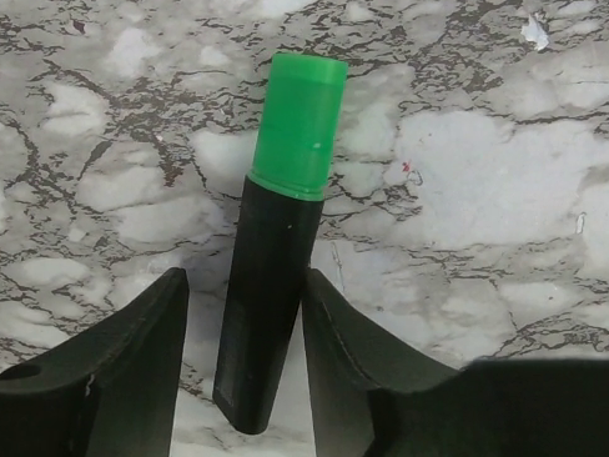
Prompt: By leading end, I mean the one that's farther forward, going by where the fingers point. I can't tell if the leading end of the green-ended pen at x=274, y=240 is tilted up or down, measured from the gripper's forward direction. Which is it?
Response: Up

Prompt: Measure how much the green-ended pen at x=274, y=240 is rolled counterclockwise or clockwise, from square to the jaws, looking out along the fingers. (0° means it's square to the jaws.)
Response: Clockwise by 14 deg

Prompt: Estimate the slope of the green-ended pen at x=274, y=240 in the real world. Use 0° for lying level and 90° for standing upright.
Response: 1 deg

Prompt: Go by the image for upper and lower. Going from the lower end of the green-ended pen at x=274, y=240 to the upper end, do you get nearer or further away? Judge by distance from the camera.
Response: Nearer

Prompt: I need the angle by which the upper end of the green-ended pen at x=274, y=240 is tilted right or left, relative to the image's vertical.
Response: Right by 12 deg

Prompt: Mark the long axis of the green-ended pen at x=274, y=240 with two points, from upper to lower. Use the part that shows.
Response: x=315, y=55 and x=232, y=429

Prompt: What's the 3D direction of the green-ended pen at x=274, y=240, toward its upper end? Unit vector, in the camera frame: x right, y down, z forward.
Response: (0.22, -0.94, -0.27)

